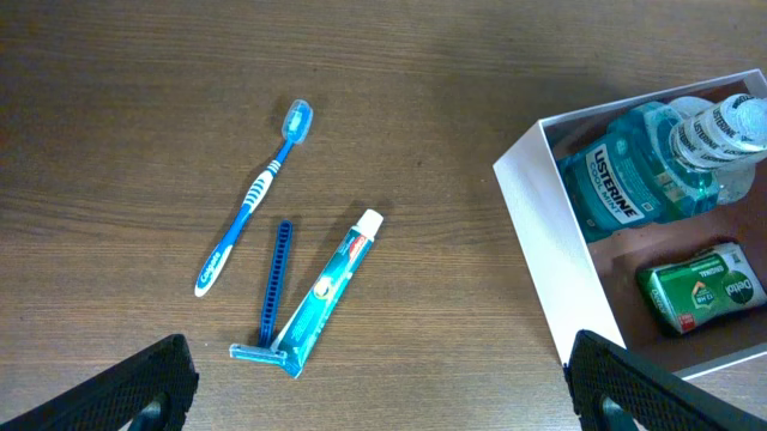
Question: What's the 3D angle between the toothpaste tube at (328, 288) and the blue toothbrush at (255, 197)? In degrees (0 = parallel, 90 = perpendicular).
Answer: 6 degrees.

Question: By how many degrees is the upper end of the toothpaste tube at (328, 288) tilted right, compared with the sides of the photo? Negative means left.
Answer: 31

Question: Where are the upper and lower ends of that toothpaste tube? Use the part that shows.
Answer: (375, 211) and (277, 372)

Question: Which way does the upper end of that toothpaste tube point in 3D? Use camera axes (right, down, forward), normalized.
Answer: (0.51, -0.85, 0.15)

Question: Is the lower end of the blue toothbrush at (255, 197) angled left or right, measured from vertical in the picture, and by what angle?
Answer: Left by 31 degrees.

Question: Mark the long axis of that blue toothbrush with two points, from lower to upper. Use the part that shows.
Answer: (195, 295) and (311, 105)

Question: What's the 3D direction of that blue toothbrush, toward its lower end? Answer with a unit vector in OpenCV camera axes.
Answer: (-0.44, 0.87, -0.23)

